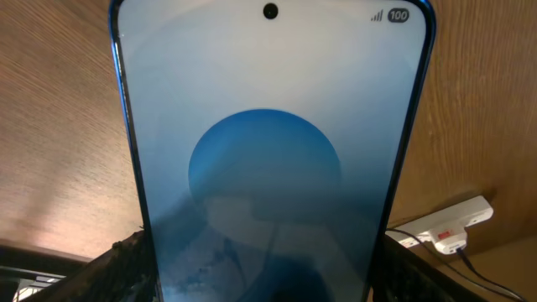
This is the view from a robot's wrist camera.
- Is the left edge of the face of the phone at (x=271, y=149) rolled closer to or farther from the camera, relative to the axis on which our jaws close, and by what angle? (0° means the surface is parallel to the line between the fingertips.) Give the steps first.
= Normal (right, down, forward): x=-0.03, y=0.34, z=-0.94
Line between the fingertips: x=1.00, y=0.01, z=0.00
Result: farther by 1 deg
